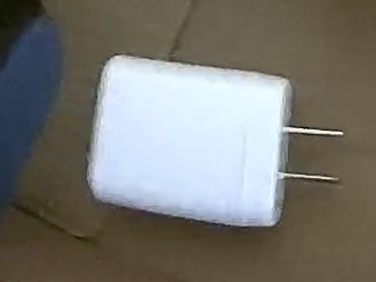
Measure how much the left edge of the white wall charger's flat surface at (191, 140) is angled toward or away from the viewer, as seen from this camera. 13 degrees away.
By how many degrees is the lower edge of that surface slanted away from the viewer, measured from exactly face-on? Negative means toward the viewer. -2
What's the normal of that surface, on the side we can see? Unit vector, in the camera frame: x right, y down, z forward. x=-0.22, y=-0.03, z=-0.97
